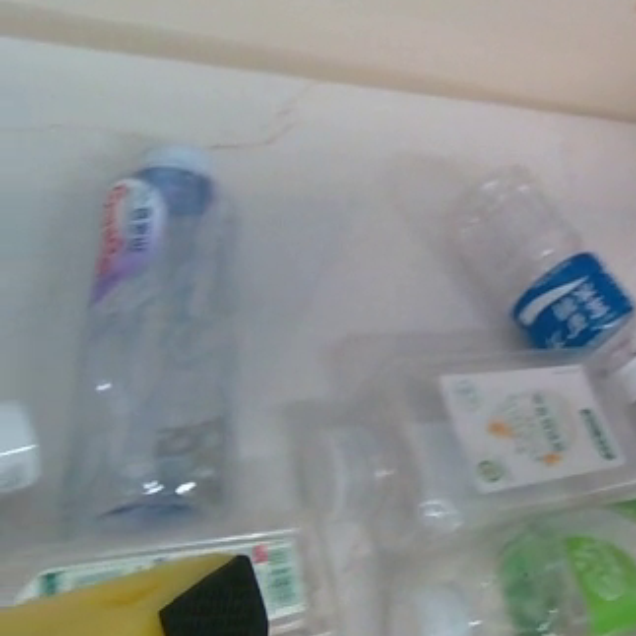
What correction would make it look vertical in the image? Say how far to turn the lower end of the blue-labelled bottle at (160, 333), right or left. Turn it 4 deg right
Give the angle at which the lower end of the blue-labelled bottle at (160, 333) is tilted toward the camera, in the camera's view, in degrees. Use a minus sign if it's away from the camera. 30
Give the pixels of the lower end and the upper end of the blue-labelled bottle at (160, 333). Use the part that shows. (148, 526) and (172, 144)
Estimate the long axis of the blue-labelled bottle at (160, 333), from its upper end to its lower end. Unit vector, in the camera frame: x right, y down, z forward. (0.04, 0.87, -0.49)
